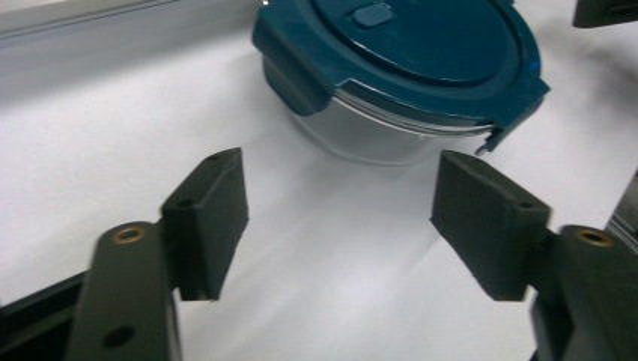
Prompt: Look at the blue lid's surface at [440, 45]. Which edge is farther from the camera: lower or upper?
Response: upper

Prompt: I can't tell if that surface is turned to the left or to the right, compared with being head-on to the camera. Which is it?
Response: right

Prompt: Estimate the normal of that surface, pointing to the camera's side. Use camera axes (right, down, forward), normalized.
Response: [0.27, -0.43, -0.86]

